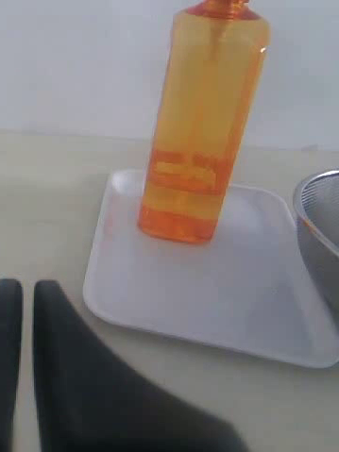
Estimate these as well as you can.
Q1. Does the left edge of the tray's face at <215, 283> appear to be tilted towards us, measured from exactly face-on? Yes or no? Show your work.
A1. Normal (right, down, forward): (0.20, -0.82, -0.53)
Result: yes

